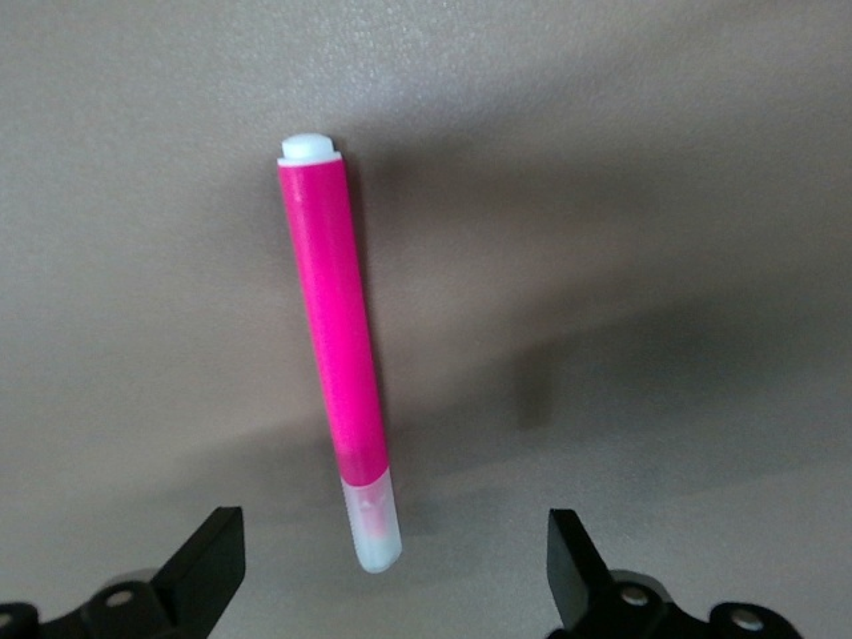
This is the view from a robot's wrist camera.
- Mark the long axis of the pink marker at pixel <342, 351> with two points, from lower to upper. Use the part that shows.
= <381, 571> and <305, 134>
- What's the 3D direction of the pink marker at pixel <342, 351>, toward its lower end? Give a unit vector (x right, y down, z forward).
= x=0.09, y=0.91, z=0.40
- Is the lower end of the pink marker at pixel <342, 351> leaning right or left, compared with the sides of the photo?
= Right.
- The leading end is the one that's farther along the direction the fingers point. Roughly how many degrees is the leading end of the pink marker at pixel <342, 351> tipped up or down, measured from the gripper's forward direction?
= Down by 70°.
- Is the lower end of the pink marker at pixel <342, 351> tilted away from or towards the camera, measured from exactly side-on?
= Away.
